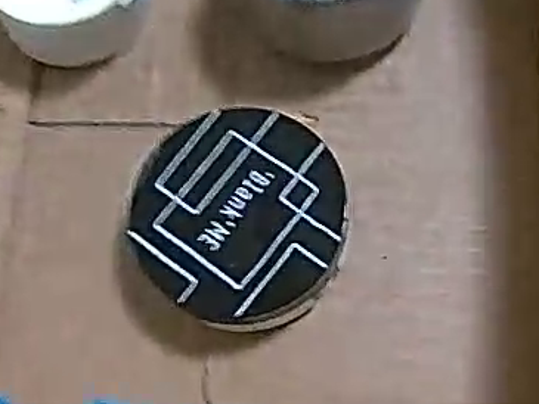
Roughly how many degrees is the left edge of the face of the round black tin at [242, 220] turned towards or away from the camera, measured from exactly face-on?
Away from the camera by 7°
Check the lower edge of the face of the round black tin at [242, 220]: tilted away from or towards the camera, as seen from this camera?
Towards the camera
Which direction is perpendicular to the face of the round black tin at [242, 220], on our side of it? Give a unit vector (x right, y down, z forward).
[-0.09, -0.29, -0.95]
